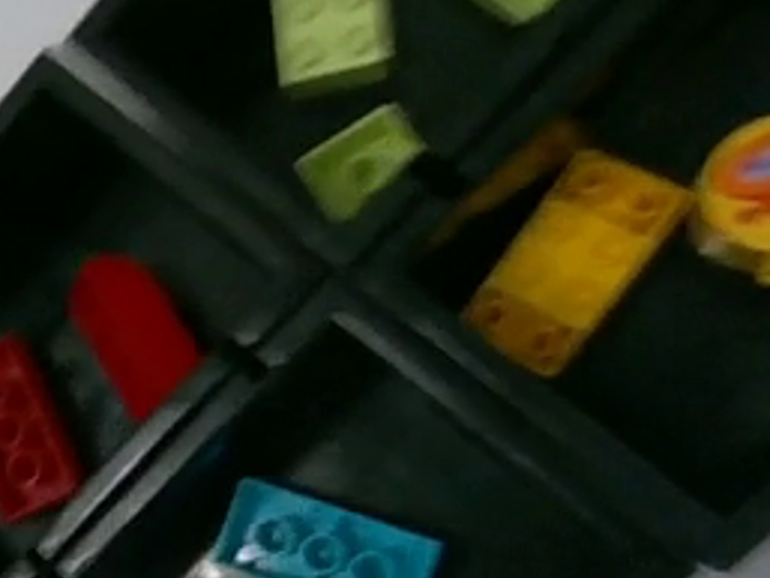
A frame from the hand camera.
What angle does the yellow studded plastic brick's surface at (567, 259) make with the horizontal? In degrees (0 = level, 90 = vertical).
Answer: 3°.
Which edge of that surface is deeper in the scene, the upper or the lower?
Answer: The upper edge.
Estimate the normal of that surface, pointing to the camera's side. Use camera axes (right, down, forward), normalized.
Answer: [-0.07, -0.20, -0.98]
